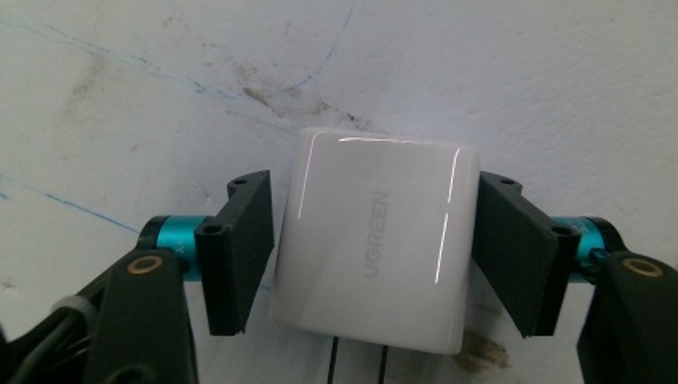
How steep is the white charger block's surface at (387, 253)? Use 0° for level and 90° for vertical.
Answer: 2 deg.
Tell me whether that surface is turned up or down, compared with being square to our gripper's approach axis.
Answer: Up.
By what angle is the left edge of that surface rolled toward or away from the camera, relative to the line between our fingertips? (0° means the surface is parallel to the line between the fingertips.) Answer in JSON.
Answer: {"direction": "away", "degrees": 6}
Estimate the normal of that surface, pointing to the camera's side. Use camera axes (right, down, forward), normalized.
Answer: x=-0.11, y=-0.13, z=-0.99
